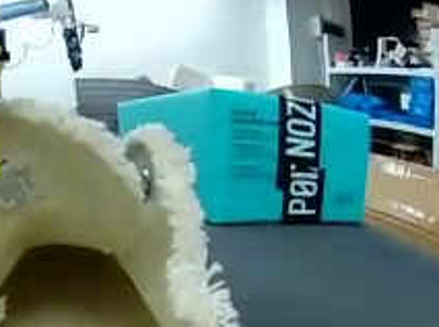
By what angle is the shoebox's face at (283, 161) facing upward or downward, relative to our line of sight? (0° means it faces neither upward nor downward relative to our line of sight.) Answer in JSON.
{"direction": "down", "degrees": 8}
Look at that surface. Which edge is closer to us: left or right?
the left edge
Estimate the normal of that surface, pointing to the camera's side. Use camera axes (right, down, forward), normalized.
x=0.47, y=0.11, z=-0.88
